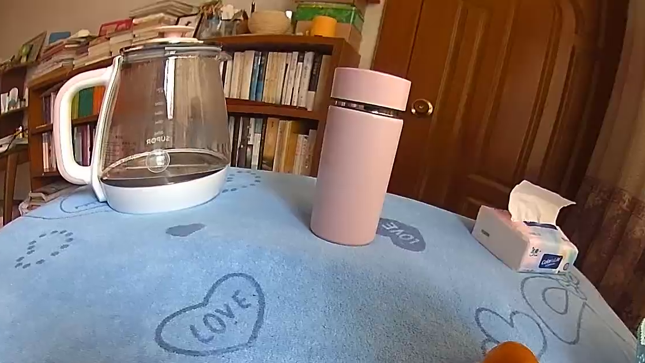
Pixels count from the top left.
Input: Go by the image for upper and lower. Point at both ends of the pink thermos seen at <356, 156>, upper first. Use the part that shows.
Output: <369, 69> and <343, 245>
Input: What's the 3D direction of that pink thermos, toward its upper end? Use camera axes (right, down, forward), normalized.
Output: x=0.10, y=-0.96, z=-0.26
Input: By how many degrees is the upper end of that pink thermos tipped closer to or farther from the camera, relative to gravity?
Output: 1° closer
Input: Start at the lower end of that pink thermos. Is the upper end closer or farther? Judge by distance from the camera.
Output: closer
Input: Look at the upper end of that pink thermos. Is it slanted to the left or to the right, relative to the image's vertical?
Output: right
